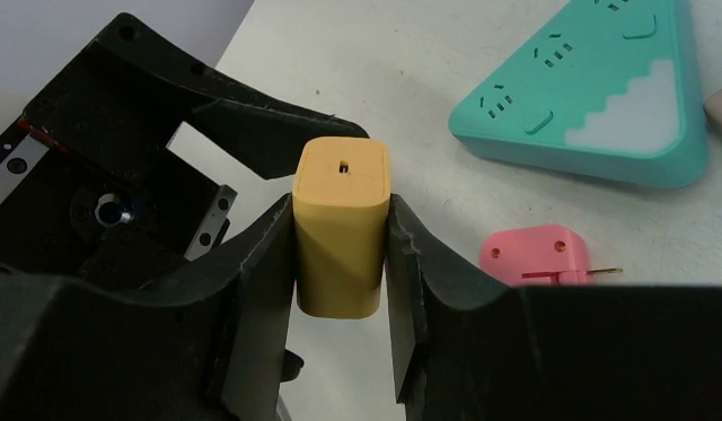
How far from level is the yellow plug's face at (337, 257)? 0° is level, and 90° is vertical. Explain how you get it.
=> Normal (right, down, forward): (-0.02, 0.60, -0.80)
Up: (-0.66, -0.23, -0.71)
Result: 64 degrees
